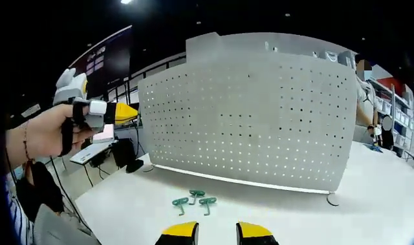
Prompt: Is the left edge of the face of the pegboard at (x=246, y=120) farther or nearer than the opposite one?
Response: farther

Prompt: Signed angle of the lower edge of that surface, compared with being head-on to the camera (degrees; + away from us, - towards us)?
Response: 9

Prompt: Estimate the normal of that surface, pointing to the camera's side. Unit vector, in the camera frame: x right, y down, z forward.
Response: (-0.45, 0.18, -0.88)

